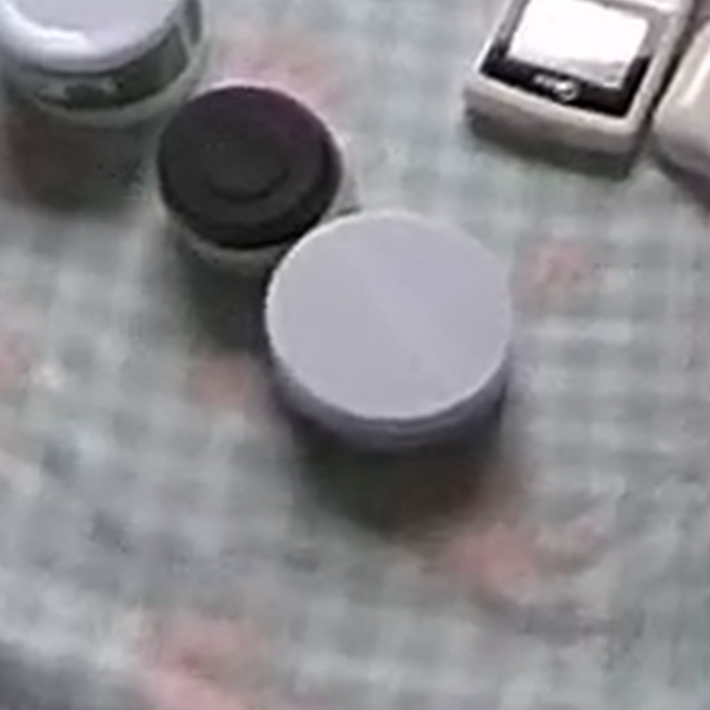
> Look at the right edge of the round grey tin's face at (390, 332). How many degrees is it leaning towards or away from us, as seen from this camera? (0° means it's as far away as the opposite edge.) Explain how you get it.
Normal (right, down, forward): x=0.00, y=-0.32, z=-0.95
Result: 1 degree away.
